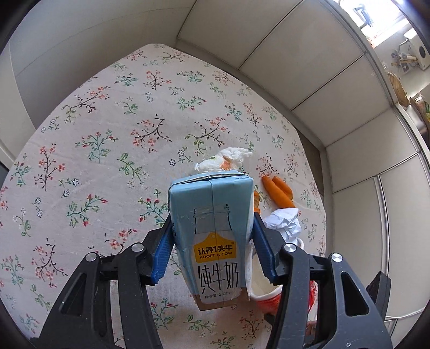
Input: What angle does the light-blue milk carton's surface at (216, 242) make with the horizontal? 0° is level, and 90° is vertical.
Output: 37 deg
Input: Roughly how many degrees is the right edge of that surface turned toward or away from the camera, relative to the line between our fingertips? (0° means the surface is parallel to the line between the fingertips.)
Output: 7 deg away
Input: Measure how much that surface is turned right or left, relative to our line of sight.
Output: 9 deg right
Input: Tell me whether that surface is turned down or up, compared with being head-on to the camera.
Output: down
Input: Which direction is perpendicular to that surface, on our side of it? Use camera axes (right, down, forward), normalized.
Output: [0.13, 0.17, -0.98]
